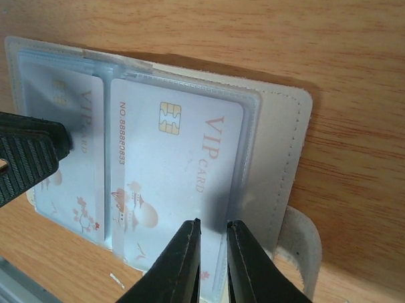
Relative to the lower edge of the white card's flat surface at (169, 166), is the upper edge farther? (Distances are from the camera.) no
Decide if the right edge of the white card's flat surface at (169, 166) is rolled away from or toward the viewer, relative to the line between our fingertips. toward
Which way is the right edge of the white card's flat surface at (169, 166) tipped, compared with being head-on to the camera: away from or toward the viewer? toward
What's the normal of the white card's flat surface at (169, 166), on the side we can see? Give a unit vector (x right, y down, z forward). (-0.47, 0.28, -0.84)
